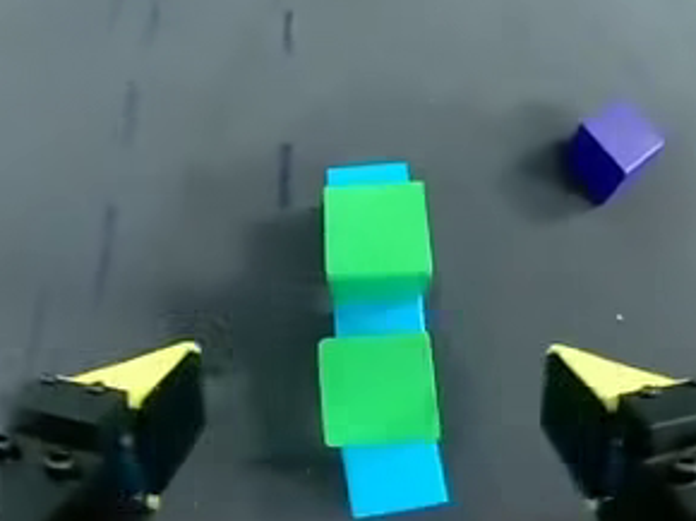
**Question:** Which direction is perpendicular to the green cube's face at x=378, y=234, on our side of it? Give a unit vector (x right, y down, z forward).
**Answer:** (-0.03, -0.31, -0.95)

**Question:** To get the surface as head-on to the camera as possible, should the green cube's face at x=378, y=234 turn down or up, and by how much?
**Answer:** turn it down by 21 degrees

